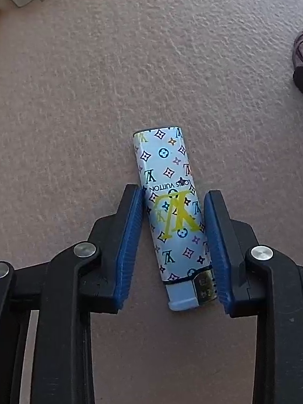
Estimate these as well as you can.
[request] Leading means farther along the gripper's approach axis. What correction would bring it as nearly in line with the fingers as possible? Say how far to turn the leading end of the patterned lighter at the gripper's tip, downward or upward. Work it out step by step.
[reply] Ends: upper (156, 128); lower (193, 308)
Axis, lower to upper (right, down, forward): (-0.18, -0.98, 0.09)
Fingers: (0.06, -0.52, 0.85)
Result: turn it downward by 54°
